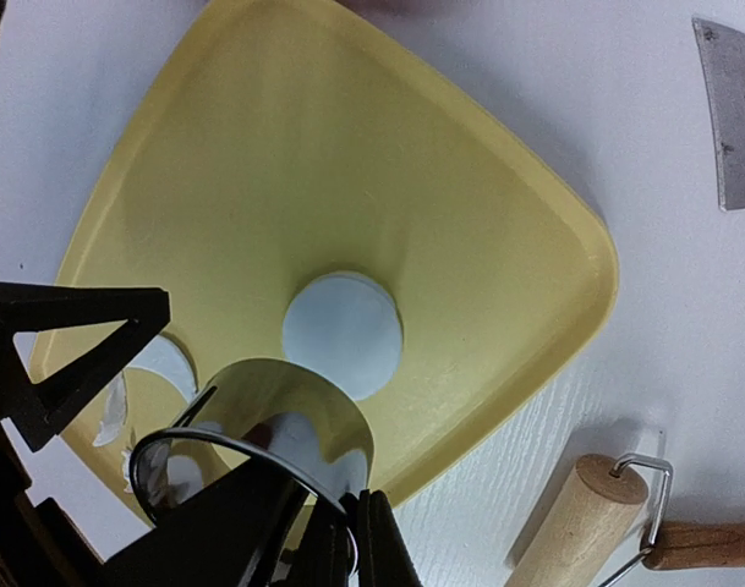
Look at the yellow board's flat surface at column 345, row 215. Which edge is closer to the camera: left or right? the right edge
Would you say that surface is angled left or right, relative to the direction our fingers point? left
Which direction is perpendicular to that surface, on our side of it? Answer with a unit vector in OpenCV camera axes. (-0.17, 0.22, -0.96)
